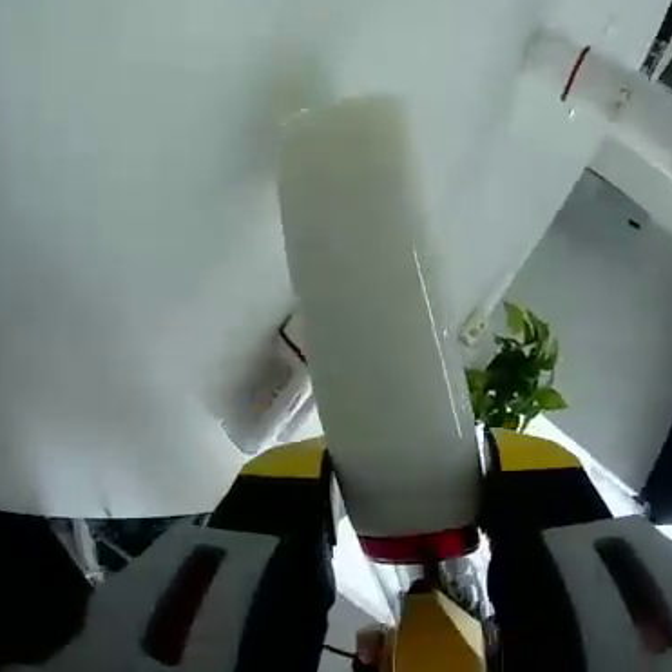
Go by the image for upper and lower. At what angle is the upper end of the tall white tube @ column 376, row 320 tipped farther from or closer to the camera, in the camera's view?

3° closer to the camera

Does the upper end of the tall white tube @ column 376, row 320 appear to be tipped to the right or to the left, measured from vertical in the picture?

To the left

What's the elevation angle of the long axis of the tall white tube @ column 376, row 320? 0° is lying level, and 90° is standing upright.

50°

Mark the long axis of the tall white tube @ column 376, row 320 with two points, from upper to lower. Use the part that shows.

column 339, row 101 and column 423, row 536

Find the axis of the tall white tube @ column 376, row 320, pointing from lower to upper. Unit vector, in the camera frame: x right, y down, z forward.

(-0.19, -0.98, -0.06)

